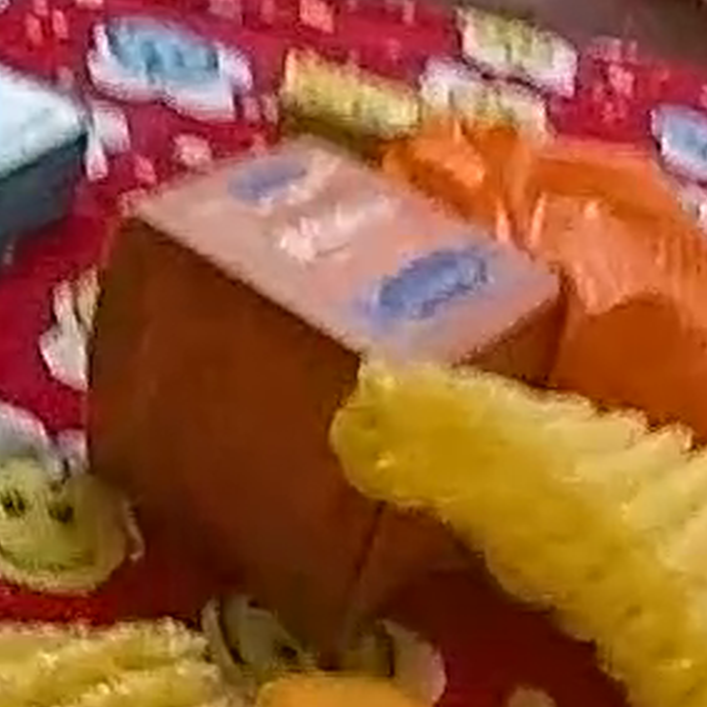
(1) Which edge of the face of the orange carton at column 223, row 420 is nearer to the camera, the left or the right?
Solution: right
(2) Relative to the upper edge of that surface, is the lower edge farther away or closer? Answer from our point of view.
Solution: farther away
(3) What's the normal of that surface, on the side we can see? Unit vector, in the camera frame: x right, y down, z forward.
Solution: x=-0.55, y=0.30, z=-0.78
